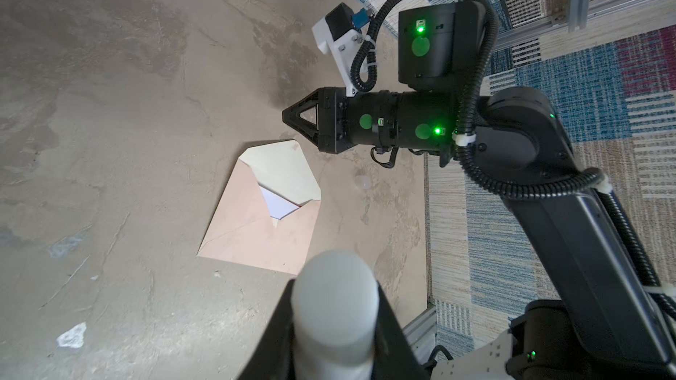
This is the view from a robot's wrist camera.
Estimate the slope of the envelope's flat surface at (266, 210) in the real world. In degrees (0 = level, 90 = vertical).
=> 1°
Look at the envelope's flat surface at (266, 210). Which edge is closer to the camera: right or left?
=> Left
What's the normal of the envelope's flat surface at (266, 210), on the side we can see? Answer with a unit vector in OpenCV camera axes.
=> (0.75, -0.02, -0.66)
